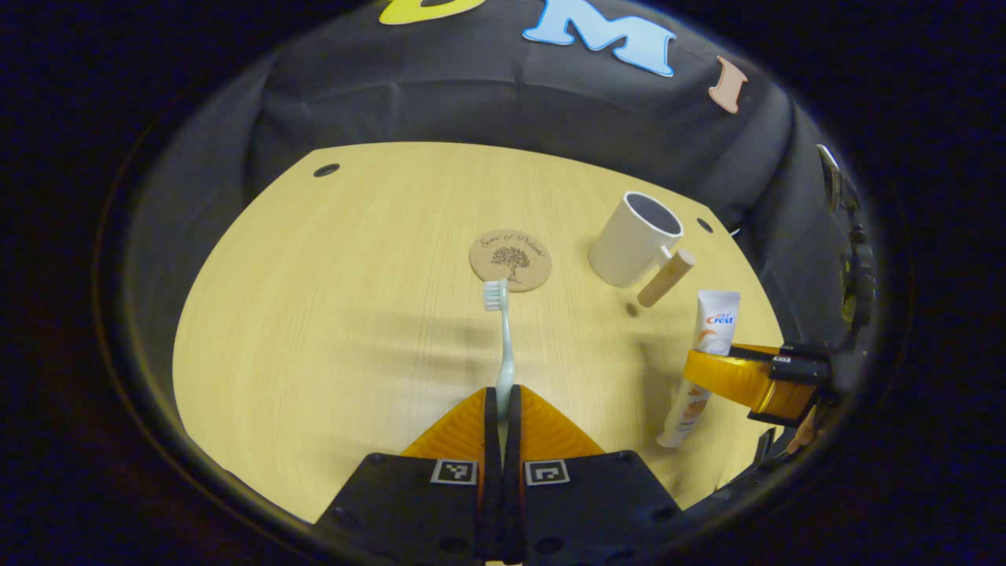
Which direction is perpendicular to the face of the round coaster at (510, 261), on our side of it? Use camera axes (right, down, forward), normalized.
x=0.19, y=-0.52, z=-0.83
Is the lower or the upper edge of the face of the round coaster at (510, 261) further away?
Upper
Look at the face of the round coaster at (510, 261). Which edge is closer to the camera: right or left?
Left
